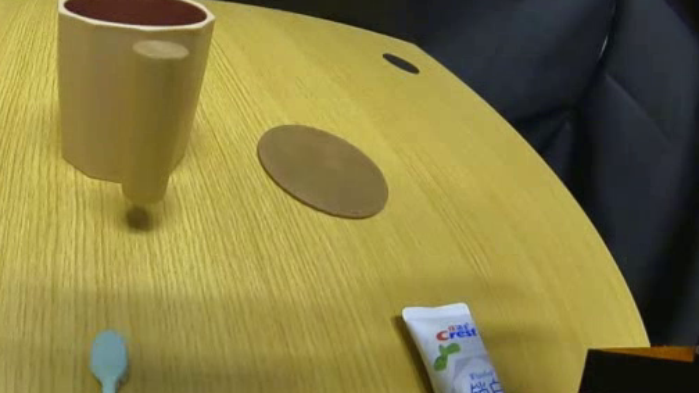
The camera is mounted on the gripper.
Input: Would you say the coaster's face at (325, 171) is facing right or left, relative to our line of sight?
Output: right
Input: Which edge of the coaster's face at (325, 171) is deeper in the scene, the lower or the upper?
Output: the upper edge
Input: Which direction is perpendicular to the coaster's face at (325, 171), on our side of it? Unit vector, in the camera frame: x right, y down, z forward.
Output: [0.45, -0.68, -0.58]
